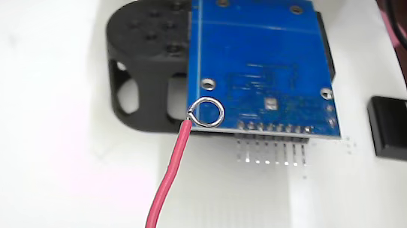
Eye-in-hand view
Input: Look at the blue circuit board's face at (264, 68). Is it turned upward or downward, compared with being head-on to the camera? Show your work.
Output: Normal (right, down, forward): (0.07, -0.65, -0.76)
Result: Up.
